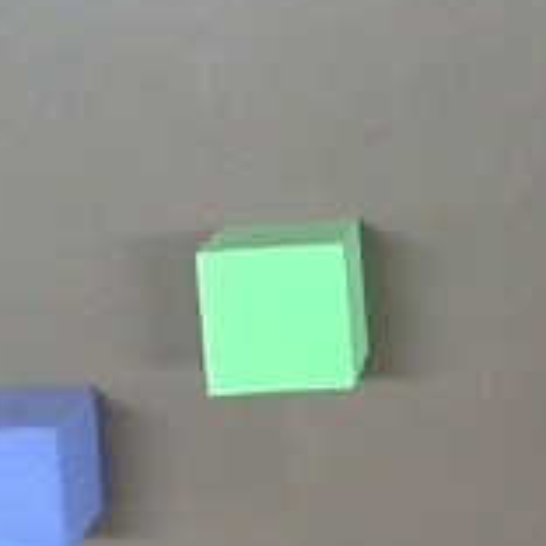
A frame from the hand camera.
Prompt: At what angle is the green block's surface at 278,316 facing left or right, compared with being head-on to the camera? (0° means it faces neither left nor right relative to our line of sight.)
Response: 7° left.

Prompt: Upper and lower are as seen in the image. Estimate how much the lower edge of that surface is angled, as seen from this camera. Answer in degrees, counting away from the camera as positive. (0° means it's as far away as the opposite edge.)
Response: 12

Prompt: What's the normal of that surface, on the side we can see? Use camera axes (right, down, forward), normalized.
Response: x=-0.13, y=0.17, z=-0.98

